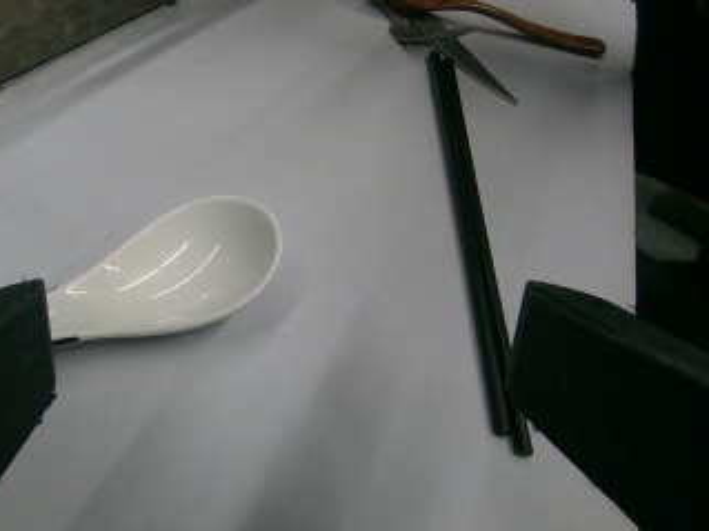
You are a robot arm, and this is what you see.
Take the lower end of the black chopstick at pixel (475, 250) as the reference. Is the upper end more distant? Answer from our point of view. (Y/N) Y
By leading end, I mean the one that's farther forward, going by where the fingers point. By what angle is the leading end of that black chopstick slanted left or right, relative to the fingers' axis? Right by 13°
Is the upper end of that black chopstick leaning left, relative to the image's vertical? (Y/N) Y
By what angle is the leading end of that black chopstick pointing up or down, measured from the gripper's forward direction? Up by 33°
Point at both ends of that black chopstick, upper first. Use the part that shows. (440, 50) and (509, 456)
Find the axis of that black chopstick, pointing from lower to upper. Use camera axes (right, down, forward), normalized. x=0.03, y=-0.75, z=0.66
